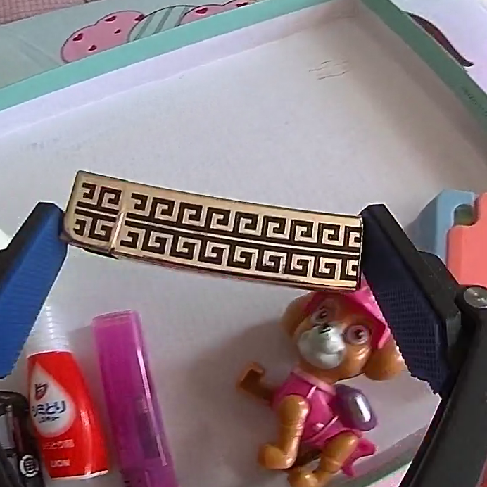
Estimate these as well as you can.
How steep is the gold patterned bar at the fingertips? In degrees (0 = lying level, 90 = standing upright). 7°
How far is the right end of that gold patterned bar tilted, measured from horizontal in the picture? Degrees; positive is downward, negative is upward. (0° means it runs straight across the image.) 10
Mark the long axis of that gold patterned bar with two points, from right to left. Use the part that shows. column 361, row 256 and column 67, row 204
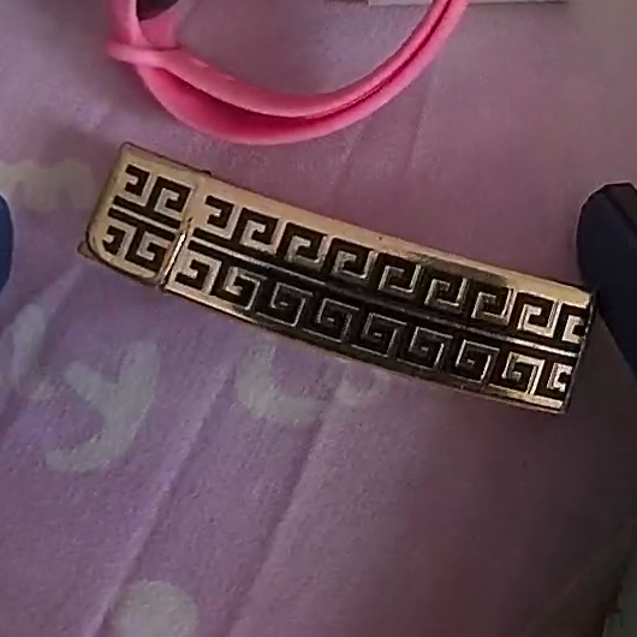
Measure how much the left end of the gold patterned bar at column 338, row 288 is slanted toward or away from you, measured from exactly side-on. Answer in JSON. {"direction": "away", "degrees": 2}
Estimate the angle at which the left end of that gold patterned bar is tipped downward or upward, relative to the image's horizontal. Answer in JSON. {"direction": "up", "degrees": 20}
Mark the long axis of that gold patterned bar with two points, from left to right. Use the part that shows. column 103, row 190 and column 580, row 364
